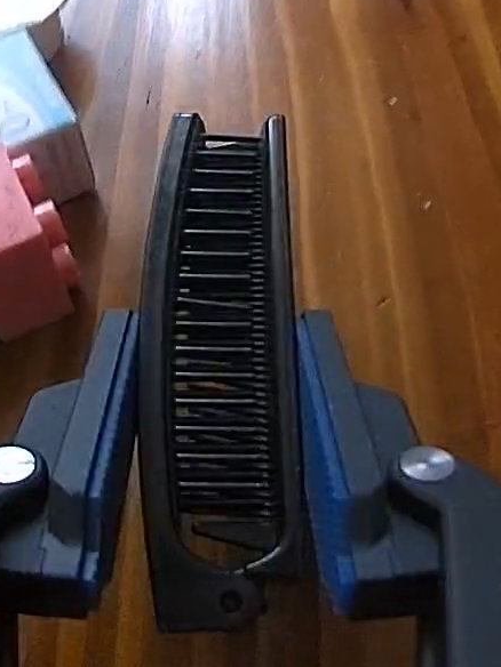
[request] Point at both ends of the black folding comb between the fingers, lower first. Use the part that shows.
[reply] 221,633 and 219,113
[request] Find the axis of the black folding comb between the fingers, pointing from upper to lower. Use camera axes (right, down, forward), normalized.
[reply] x=0.03, y=0.91, z=-0.42
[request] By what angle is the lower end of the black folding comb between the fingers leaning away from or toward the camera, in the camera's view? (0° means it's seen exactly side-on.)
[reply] toward by 25°
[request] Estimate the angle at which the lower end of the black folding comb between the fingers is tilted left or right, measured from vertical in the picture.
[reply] 0°
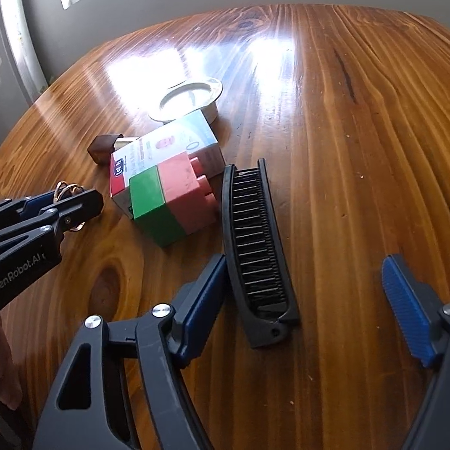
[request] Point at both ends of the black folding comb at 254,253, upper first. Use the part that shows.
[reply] 240,160 and 273,344
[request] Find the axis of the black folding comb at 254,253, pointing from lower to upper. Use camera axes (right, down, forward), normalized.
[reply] x=-0.09, y=-0.87, z=0.48
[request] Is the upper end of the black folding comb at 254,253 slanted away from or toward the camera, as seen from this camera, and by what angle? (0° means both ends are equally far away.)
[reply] away by 25°
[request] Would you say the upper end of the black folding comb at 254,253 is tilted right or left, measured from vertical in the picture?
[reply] left
